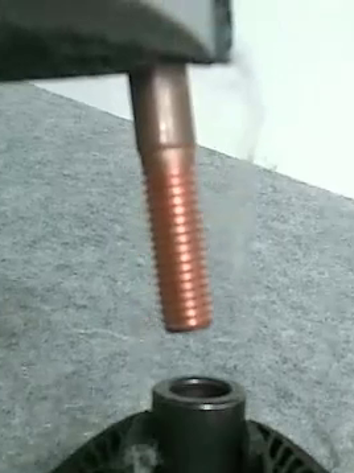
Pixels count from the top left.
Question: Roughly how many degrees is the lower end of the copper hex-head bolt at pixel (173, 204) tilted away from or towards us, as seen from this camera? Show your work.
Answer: Ends: lower (186, 331); upper (159, 66)
Axis, upper to lower (right, down, forward): x=0.10, y=0.99, z=0.07
Result: Away from us by 1°

